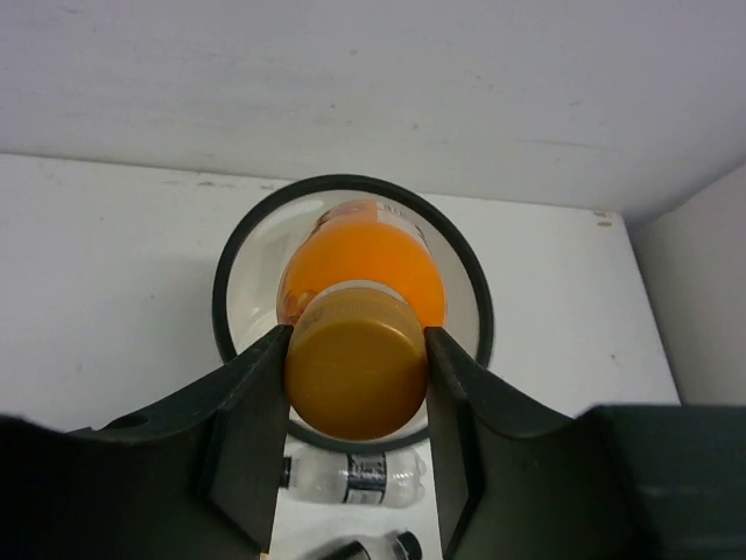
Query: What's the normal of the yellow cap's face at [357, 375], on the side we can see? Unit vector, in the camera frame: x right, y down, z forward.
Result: [0.01, 0.25, -0.97]
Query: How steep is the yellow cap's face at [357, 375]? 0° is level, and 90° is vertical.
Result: 41 degrees
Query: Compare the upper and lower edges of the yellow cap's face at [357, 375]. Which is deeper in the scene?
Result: the lower edge
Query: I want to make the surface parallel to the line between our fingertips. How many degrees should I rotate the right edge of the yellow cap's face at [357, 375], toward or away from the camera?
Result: turn it 1 degree toward the camera
